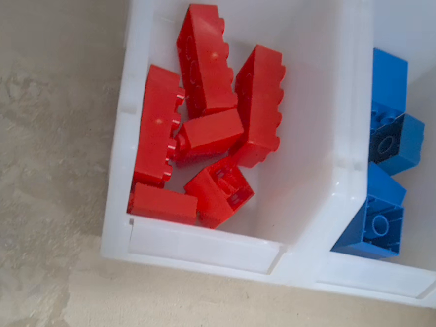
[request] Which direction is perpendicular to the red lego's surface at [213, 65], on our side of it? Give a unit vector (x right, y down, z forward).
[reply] x=0.38, y=-0.42, z=-0.82
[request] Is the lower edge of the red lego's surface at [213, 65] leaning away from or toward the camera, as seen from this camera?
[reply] toward the camera
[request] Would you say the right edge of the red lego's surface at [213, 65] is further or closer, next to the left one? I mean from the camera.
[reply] further
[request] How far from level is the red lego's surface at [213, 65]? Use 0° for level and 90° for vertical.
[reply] 3°
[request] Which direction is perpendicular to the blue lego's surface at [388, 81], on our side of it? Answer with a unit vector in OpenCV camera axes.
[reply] x=0.32, y=-0.40, z=-0.86
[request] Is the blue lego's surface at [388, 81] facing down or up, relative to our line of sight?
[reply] up
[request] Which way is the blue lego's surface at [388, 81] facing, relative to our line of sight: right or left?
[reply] right
